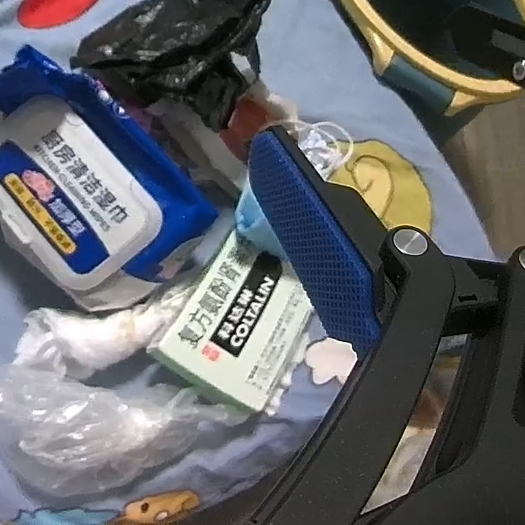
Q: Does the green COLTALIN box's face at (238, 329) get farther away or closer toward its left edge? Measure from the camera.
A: Closer
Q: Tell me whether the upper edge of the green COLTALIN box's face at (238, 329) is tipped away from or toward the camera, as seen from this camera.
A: Away
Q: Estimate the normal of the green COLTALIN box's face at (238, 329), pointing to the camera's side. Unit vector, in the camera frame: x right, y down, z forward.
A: (0.52, -0.26, -0.82)
